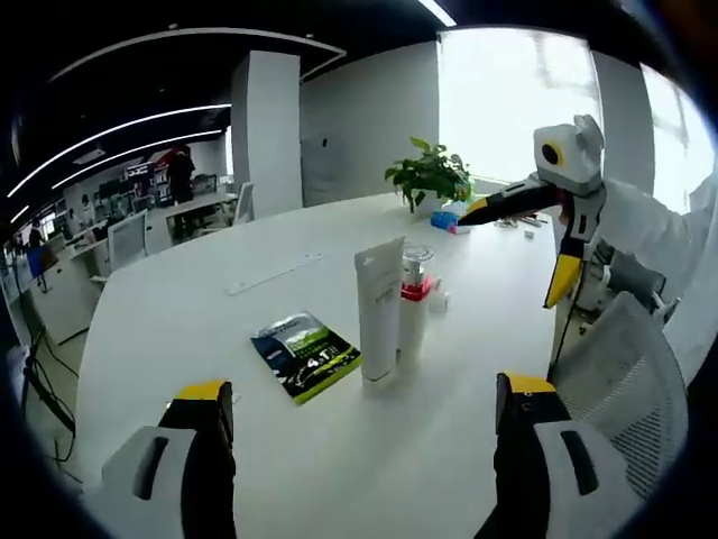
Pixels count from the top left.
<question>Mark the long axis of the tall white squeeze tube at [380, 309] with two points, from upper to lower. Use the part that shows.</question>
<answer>[380, 236] and [379, 381]</answer>
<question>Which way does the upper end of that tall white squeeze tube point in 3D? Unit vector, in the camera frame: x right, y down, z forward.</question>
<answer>(-0.04, -0.91, -0.41)</answer>
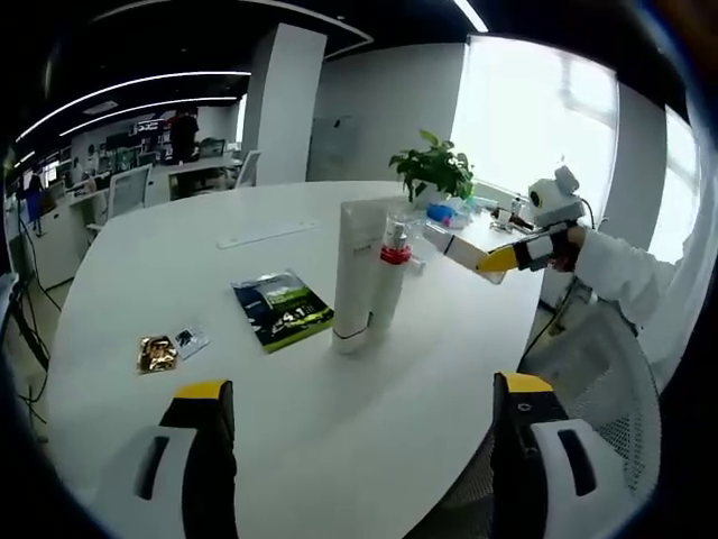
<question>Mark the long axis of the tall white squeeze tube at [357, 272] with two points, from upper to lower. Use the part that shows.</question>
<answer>[368, 191] and [347, 354]</answer>
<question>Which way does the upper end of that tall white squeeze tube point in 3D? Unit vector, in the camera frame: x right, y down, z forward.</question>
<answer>(0.12, -0.88, -0.46)</answer>
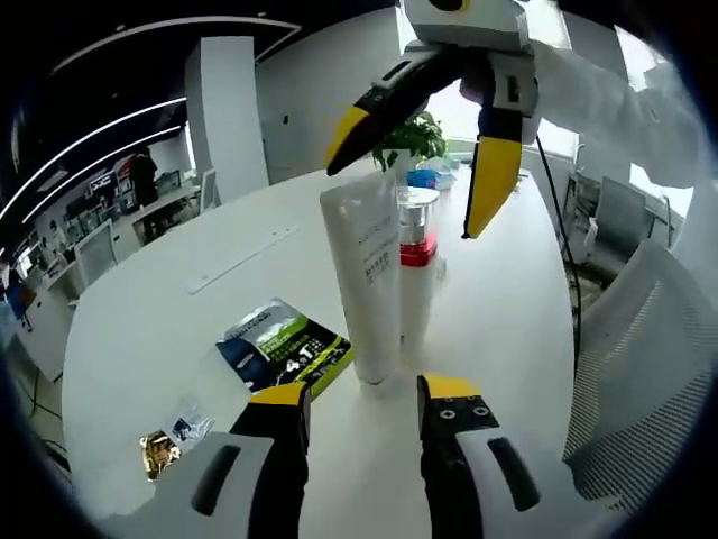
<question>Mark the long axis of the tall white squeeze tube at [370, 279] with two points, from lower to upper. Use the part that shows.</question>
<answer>[380, 385] and [358, 174]</answer>
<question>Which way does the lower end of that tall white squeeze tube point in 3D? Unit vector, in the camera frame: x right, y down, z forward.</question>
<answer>(0.11, 0.85, 0.52)</answer>
